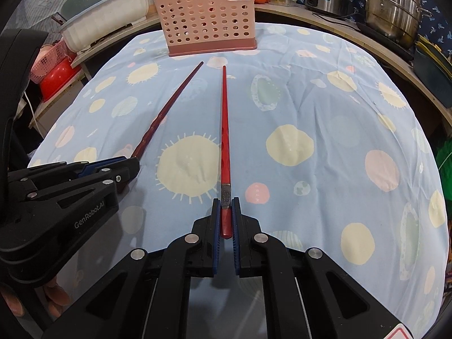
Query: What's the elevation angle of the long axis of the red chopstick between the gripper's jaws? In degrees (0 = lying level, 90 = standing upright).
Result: 3°
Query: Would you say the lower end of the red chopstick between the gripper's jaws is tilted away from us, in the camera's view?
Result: No
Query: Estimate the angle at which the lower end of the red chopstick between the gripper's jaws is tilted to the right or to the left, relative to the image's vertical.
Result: 1° right
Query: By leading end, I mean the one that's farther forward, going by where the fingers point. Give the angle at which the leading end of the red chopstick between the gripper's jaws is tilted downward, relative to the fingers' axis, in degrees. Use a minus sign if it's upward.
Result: -40
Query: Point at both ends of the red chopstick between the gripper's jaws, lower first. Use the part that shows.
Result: (226,238) and (224,65)
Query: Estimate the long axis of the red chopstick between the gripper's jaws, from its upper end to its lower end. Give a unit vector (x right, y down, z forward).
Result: [0.01, 0.84, -0.54]
